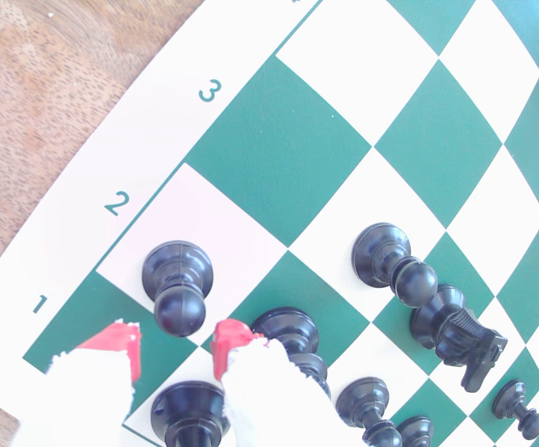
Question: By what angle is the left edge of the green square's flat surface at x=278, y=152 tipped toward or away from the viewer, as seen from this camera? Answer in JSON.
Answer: {"direction": "toward", "degrees": 13}

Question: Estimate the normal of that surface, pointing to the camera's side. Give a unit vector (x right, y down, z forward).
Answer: x=0.20, y=0.25, z=-0.95

